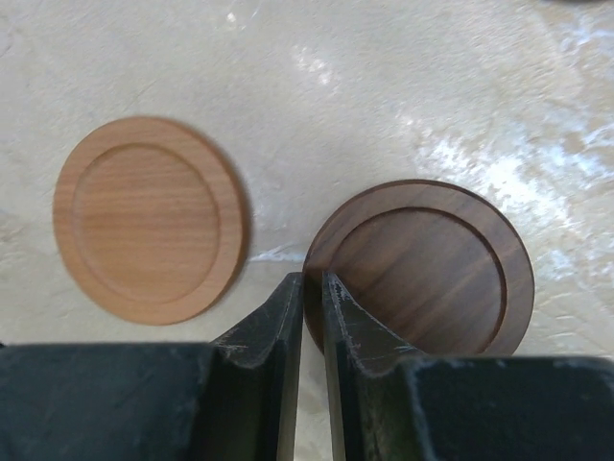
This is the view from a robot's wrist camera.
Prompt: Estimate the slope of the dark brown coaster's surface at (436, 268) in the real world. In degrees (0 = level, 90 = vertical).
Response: 7°.

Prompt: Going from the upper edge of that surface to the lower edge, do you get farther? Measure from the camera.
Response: Yes.

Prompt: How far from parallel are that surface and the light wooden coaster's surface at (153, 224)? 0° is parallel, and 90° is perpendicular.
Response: 7°.

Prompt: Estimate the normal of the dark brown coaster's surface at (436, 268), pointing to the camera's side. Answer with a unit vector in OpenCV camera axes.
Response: (-0.26, 0.21, -0.94)

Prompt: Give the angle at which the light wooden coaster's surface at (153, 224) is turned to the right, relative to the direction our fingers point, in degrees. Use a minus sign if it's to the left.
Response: -12

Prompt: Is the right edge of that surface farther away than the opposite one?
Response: No.

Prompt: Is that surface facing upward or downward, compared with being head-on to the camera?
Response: Down.

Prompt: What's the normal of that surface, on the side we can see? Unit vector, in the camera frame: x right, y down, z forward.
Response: (-0.18, 0.13, -0.98)

